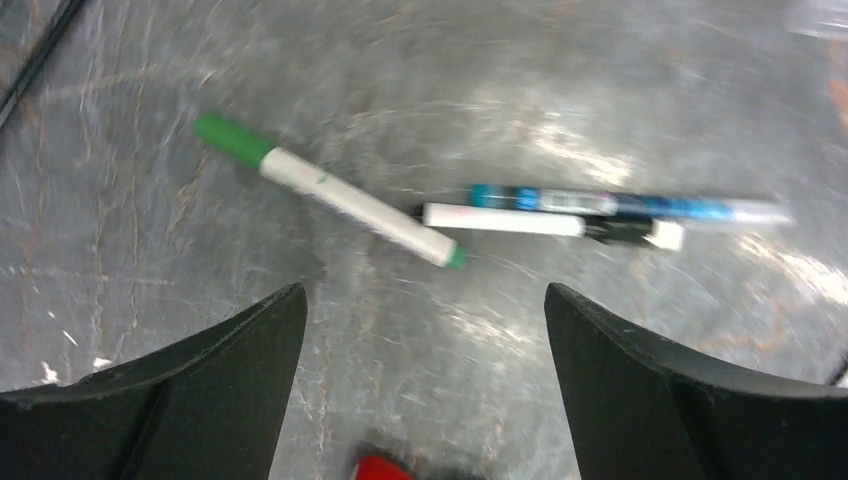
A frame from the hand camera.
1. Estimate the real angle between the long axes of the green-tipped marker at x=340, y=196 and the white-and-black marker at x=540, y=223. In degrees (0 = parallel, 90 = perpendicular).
24°
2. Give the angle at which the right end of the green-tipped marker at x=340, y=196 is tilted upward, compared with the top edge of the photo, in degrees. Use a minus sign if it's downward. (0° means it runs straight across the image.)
-28
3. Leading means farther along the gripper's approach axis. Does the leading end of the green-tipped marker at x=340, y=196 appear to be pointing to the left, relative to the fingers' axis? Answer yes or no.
Yes
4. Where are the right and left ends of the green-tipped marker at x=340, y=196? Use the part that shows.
x=464, y=263 and x=196, y=119
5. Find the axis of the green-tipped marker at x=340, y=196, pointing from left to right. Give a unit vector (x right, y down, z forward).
(0.87, 0.47, 0.13)
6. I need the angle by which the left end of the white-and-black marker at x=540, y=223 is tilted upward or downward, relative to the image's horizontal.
Upward by 5°
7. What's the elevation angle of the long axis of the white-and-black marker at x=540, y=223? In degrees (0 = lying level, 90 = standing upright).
1°
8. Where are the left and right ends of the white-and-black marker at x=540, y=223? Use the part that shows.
x=414, y=212 and x=683, y=236
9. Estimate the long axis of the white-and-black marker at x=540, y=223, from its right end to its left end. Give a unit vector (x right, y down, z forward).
(-1.00, -0.09, -0.03)
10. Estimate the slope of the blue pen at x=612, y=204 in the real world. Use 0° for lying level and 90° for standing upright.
0°
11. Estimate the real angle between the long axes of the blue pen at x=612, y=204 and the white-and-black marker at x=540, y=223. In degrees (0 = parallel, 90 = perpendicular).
2°
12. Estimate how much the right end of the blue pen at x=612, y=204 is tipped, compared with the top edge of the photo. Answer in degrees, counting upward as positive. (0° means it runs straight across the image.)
-4
